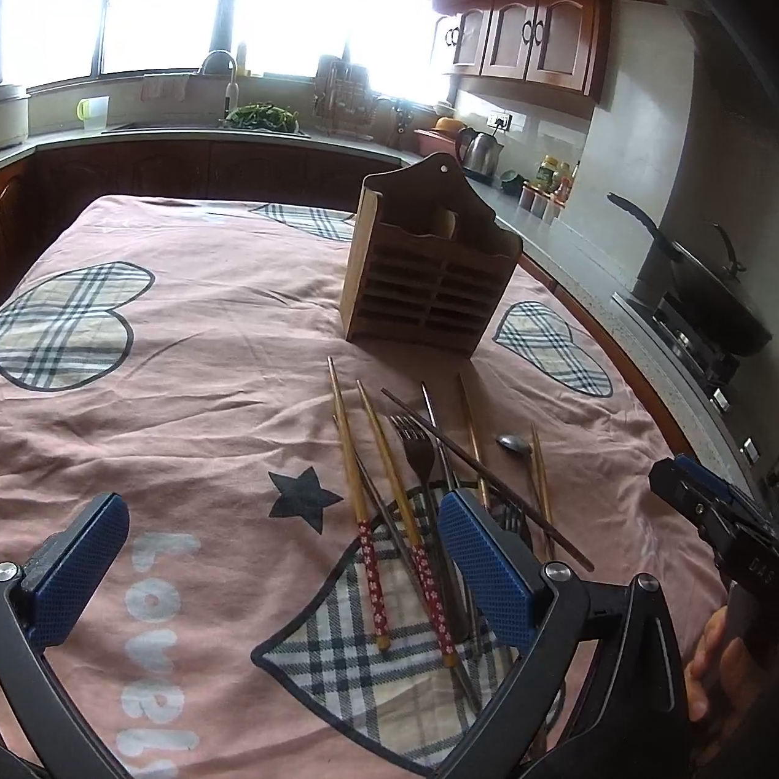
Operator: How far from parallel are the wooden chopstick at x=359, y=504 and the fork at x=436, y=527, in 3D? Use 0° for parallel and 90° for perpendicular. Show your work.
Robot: Ends: upper x=327, y=357; lower x=384, y=651
Axis, lower to upper (right, down, forward): (-0.26, -0.71, 0.65)
Other ends: upper x=405, y=410; lower x=457, y=643
Other axis, lower to upper: (-0.21, -0.72, 0.66)
Result: 3°.
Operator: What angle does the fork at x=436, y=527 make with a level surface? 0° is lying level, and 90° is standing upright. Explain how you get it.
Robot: Ends: lower x=457, y=643; upper x=405, y=410
Axis, upper to lower (right, down, forward): (0.21, 0.72, -0.66)
Up: (0.32, -0.71, -0.63)
Result: 1°.
